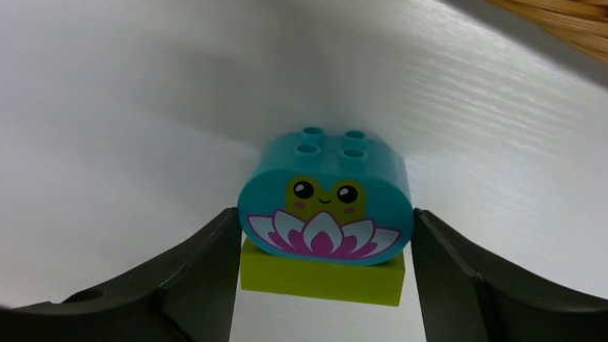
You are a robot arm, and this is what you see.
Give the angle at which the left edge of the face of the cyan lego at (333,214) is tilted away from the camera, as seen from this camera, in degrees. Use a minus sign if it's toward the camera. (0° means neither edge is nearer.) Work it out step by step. Normal (right, down, forward): (-0.13, 0.43, -0.89)
Result: 5
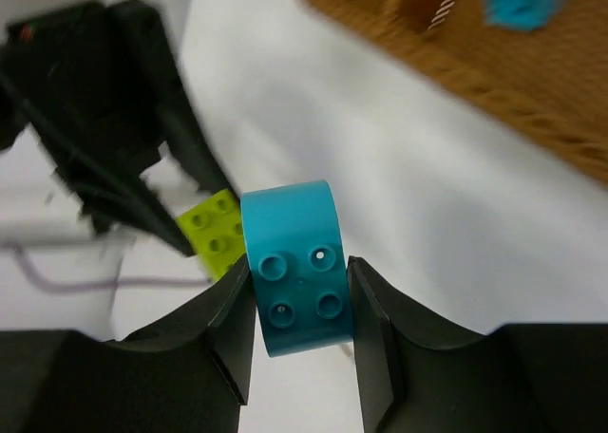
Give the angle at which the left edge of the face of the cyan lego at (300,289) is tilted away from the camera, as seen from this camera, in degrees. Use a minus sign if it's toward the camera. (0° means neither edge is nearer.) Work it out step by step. Normal (right, down, forward): (0.04, 0.07, -1.00)
Result: -2
